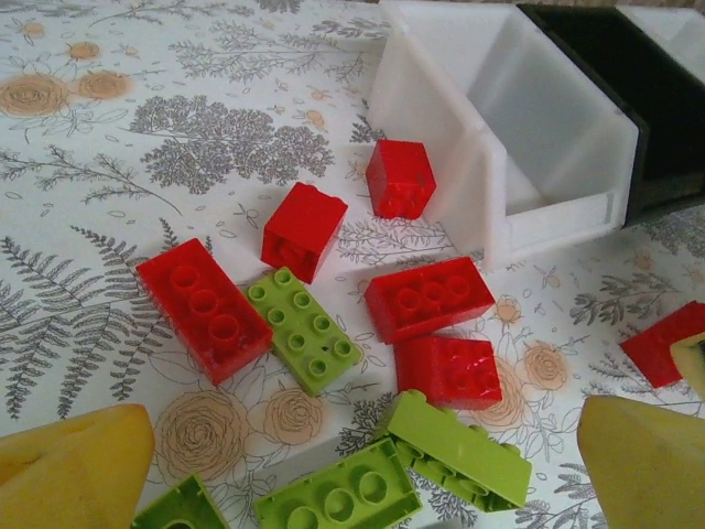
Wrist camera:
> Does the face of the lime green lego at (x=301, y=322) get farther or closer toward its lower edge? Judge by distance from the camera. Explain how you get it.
Normal (right, down, forward): (0.22, -0.52, -0.83)
Result: closer
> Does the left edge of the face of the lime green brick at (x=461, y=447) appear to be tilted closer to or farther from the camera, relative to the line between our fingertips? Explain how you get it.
Normal (right, down, forward): (0.22, -0.52, -0.83)
Line between the fingertips: (1.00, -0.02, -0.02)
Result: closer
